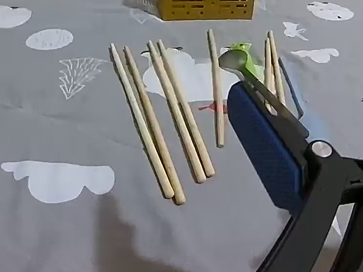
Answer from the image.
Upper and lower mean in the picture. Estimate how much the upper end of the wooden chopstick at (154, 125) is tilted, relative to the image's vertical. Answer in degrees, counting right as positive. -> -20
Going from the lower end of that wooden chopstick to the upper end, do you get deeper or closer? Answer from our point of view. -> deeper
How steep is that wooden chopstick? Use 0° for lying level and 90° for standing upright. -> 2 deg
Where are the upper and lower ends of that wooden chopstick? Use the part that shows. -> (125, 46) and (182, 203)
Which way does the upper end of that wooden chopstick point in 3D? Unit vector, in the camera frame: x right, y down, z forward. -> (-0.31, -0.68, 0.66)
